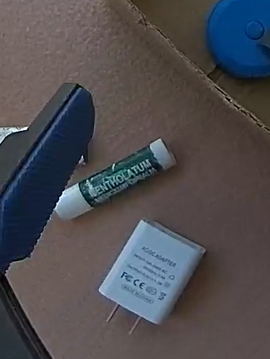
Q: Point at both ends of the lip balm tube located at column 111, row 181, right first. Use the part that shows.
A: column 169, row 149 and column 53, row 212
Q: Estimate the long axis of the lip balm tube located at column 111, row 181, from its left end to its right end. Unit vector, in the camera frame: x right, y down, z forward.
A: (0.85, -0.50, -0.18)
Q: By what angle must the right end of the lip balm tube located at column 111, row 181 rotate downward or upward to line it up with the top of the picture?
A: Turn it 28 deg down
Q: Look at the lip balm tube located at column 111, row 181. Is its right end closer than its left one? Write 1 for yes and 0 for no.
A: 1
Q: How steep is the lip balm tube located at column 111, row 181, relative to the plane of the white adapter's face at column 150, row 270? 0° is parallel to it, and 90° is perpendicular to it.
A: 3 deg
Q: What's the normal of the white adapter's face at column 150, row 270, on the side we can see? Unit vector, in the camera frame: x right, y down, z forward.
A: (-0.19, -0.05, -0.98)
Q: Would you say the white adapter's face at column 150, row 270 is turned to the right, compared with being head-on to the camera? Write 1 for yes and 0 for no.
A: 0
